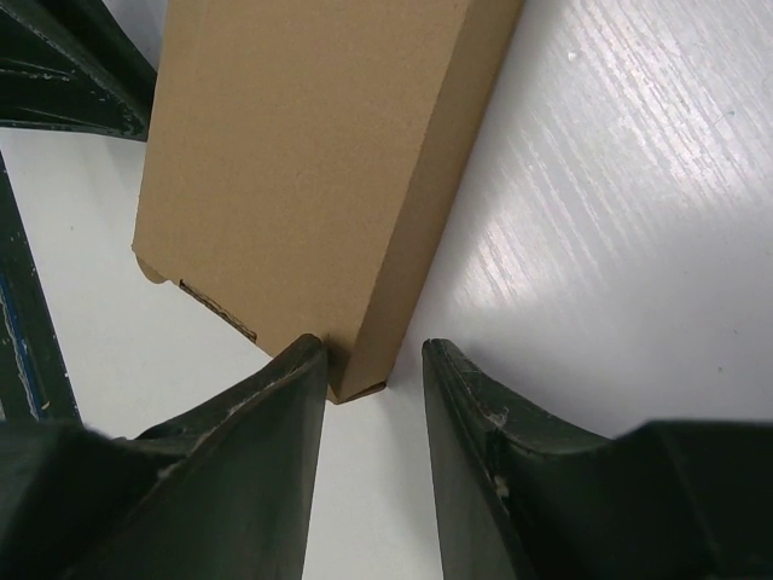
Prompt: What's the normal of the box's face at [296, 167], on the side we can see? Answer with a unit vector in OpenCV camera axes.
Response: [-0.55, 0.09, -0.83]

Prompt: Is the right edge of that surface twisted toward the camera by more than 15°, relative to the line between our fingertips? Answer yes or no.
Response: Yes.

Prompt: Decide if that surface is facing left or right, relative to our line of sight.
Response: Left.

